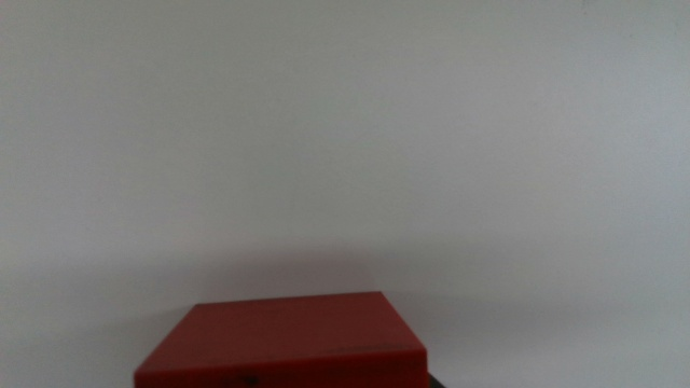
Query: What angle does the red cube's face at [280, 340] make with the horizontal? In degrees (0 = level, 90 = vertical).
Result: 88°
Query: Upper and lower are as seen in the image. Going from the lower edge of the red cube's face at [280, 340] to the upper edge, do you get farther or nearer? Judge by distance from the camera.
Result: farther
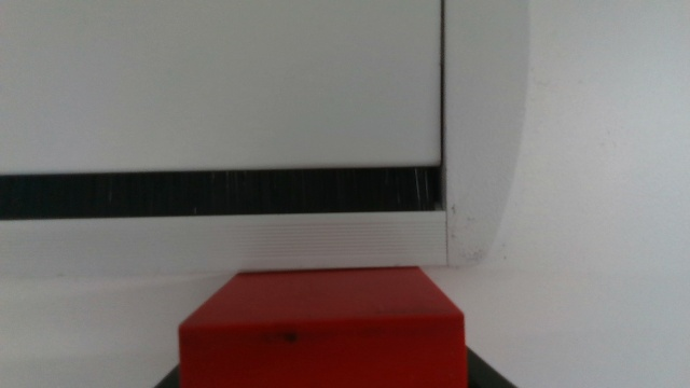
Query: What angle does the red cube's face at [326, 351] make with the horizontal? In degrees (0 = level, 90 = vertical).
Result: 8°
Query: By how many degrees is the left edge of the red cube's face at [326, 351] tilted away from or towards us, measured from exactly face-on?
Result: 0°
